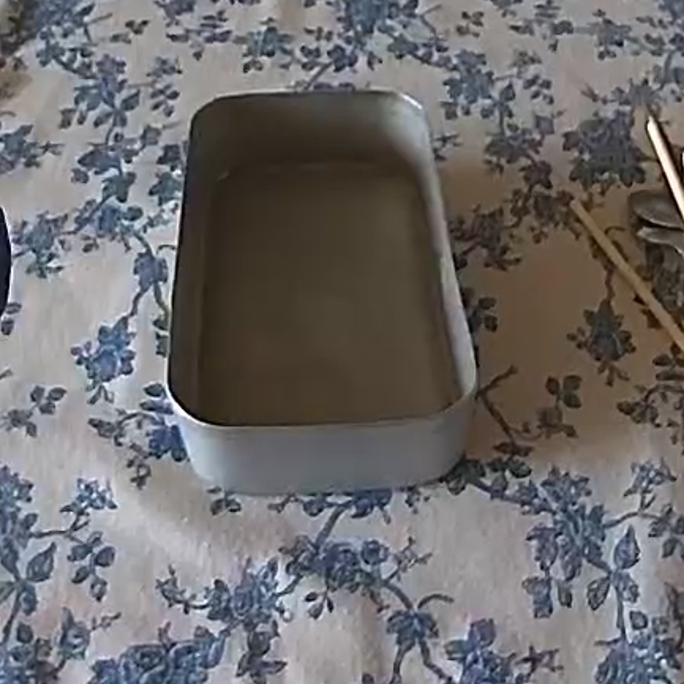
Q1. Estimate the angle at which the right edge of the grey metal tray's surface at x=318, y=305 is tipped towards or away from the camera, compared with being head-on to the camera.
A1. 3 degrees towards

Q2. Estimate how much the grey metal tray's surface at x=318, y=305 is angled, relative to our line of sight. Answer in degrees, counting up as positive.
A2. 39

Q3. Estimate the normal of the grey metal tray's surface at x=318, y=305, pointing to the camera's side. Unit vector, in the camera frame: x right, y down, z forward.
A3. [-0.02, -0.60, -0.80]

